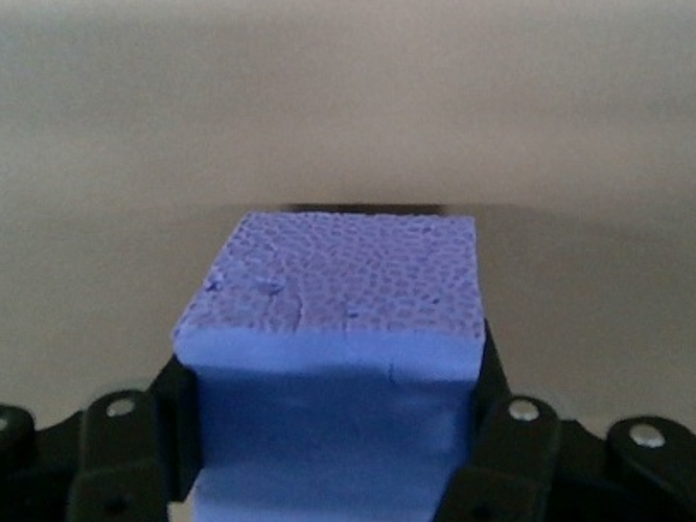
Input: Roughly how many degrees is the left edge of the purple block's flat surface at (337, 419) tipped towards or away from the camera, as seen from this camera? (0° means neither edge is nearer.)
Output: away by 7°
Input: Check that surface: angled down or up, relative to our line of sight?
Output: down
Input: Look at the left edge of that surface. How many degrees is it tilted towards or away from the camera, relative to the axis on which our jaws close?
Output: away by 2°
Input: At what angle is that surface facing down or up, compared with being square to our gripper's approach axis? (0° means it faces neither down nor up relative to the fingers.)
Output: down by 8°
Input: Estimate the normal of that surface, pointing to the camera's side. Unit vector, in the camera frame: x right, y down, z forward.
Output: (-0.09, 0.42, -0.90)
